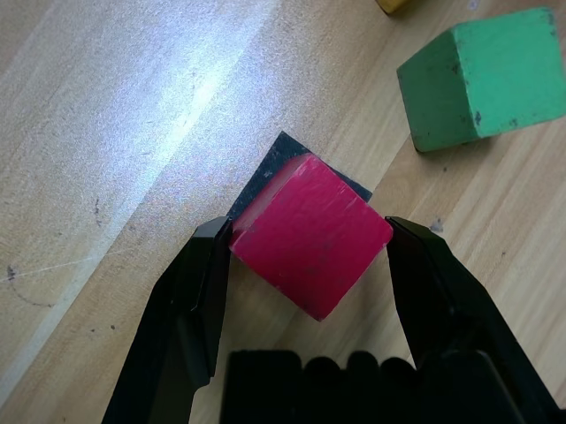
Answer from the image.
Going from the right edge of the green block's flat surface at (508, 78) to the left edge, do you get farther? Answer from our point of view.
nope
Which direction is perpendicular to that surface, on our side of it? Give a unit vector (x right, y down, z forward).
x=0.16, y=0.04, z=-0.99
